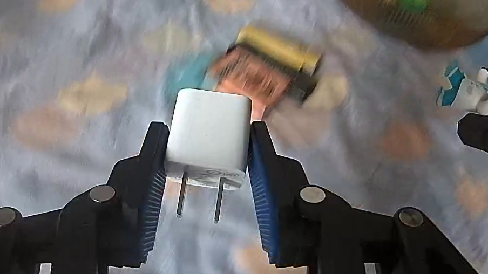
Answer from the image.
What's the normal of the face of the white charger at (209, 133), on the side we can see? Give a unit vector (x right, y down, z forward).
x=0.13, y=-0.35, z=-0.93

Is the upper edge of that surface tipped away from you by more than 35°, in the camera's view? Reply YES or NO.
NO

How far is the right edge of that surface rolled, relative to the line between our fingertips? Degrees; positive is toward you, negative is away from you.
-1

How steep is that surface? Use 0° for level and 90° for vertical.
13°

